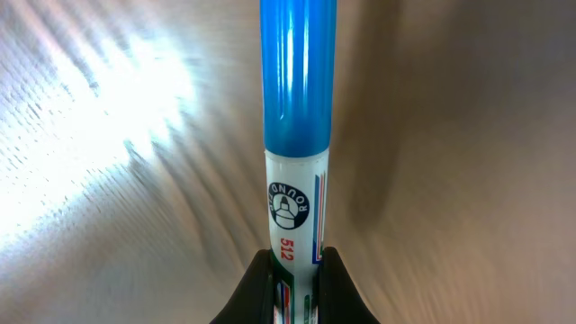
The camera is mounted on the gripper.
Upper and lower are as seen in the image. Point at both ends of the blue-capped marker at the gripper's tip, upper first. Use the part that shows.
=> x=296, y=0 and x=296, y=323
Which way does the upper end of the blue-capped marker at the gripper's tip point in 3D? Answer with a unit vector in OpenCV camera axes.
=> (-0.01, -0.93, -0.36)
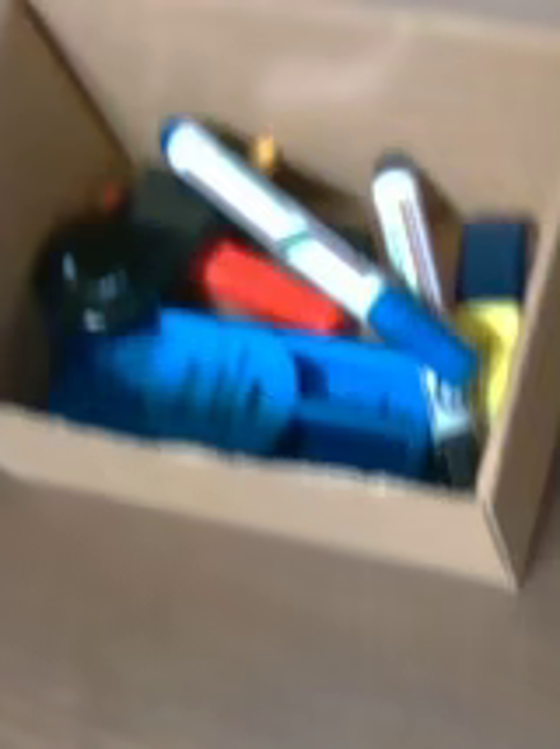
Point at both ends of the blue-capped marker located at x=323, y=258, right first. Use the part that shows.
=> x=472, y=376 and x=161, y=130
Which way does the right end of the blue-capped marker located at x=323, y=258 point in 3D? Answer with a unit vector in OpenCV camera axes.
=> (0.70, 0.57, -0.43)
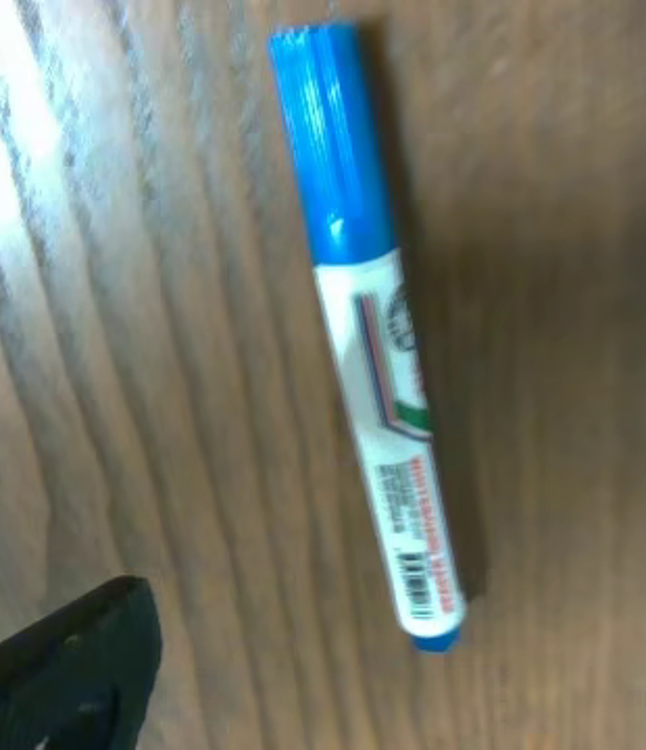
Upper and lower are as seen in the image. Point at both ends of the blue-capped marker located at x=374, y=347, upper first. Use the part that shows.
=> x=308, y=26 and x=438, y=652
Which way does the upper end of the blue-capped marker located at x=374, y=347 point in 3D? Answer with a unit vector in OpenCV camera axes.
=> (-0.22, -0.89, -0.39)
